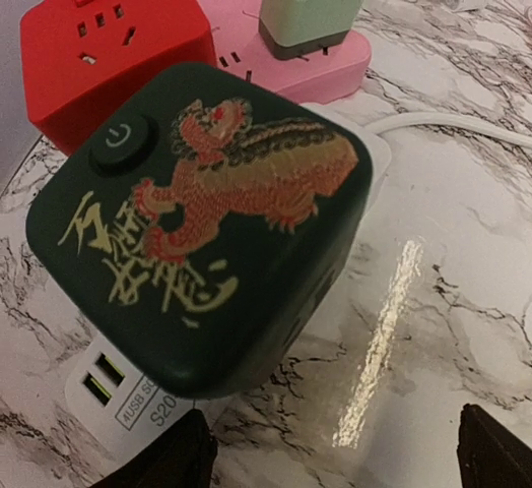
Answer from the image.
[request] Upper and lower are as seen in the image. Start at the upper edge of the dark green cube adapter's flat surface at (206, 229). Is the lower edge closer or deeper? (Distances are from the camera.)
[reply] closer
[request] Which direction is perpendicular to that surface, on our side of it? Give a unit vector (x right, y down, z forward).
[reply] (-0.06, -0.31, -0.95)
